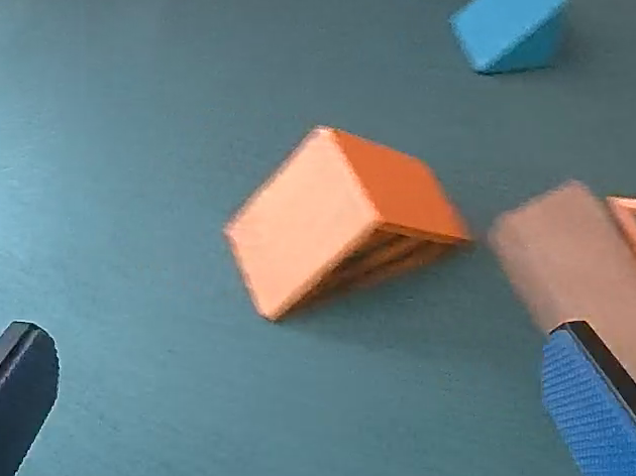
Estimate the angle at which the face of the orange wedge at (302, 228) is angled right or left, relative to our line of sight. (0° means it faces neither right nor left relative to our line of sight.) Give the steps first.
Normal (right, down, forward): (-0.68, -0.13, -0.72)
Result: Left by 45°.
